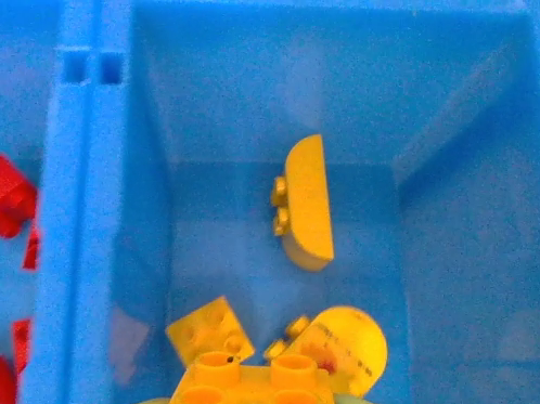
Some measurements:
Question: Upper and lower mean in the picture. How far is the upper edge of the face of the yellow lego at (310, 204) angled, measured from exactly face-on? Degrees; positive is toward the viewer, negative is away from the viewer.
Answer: -22

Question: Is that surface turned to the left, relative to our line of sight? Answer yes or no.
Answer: no

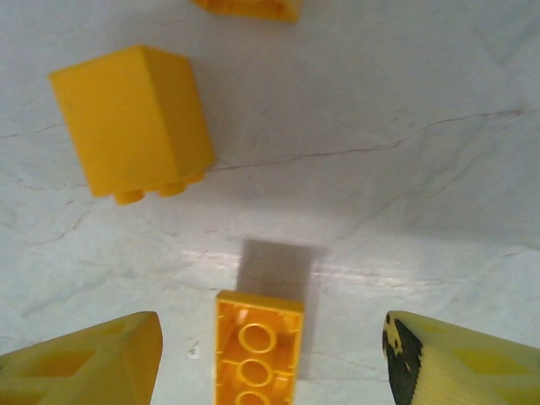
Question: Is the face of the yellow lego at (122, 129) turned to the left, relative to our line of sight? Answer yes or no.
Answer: yes

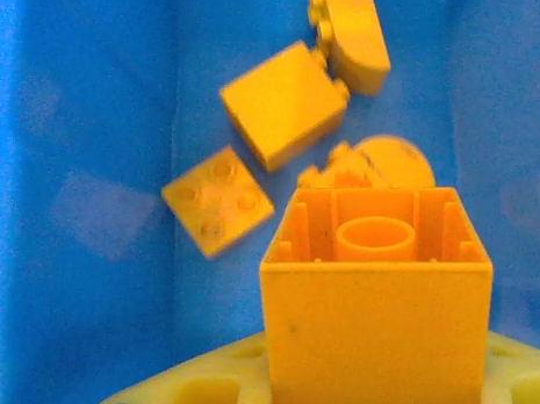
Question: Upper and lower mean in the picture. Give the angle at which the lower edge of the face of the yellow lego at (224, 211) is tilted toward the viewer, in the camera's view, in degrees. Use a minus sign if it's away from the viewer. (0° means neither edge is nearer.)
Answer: 5

